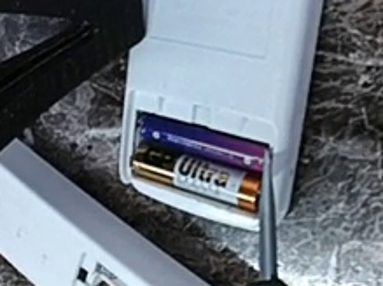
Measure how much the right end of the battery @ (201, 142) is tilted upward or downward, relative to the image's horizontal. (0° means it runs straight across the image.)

15° downward.

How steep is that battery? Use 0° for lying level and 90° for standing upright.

1°.

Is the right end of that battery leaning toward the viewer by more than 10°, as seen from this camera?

Yes.

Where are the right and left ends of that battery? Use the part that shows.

(265, 160) and (137, 124)

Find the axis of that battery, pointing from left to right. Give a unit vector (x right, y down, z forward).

x=0.85, y=0.24, z=-0.47

